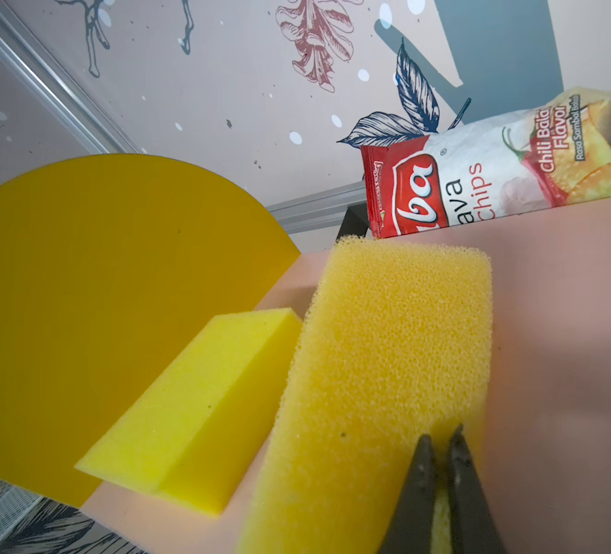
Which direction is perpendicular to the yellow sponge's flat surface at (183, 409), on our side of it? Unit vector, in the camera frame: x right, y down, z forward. (-0.55, -0.73, -0.40)
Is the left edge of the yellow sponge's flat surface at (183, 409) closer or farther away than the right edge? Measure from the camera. farther away
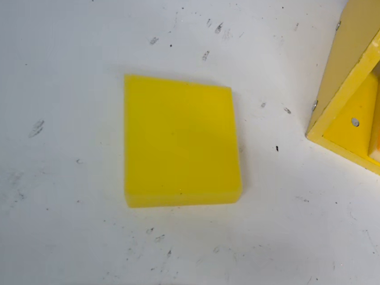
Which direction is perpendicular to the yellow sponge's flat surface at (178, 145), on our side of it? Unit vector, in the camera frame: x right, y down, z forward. (0.07, -0.48, -0.88)
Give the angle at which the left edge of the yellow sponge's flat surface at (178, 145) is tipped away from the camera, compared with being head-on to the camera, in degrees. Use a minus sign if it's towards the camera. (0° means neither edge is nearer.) -3
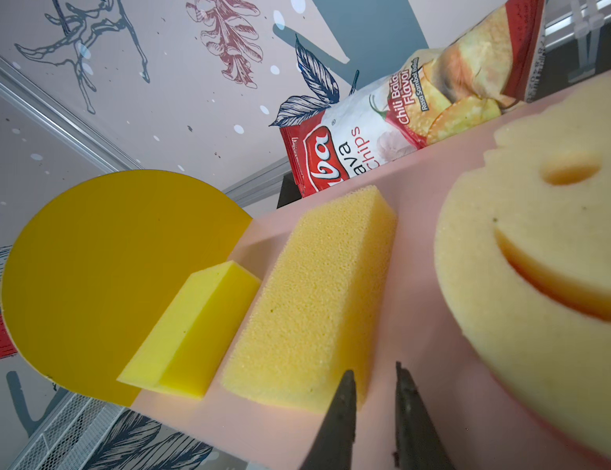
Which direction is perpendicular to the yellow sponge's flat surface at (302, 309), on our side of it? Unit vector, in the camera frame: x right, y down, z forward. (-0.65, -0.62, -0.44)
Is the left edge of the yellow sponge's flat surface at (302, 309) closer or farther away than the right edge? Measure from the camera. farther away
